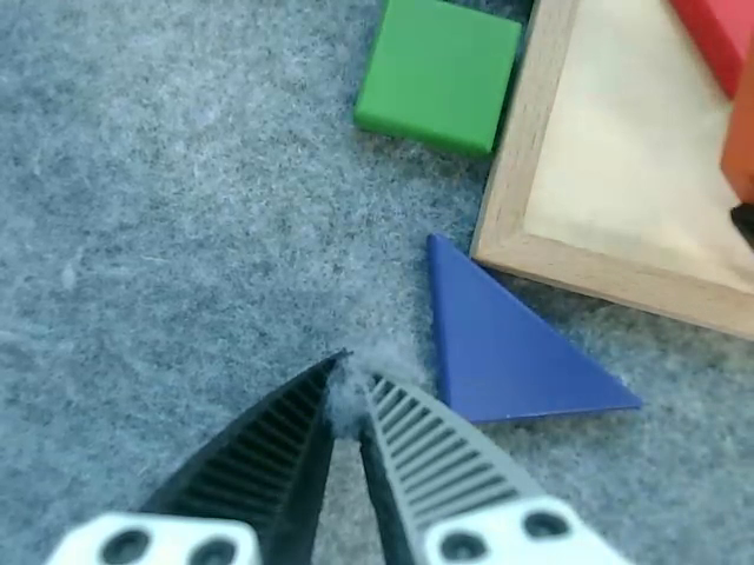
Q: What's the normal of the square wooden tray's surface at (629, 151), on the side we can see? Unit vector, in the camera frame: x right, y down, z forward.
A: x=0.01, y=-0.09, z=-1.00
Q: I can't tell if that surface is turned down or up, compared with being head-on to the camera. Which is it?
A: up
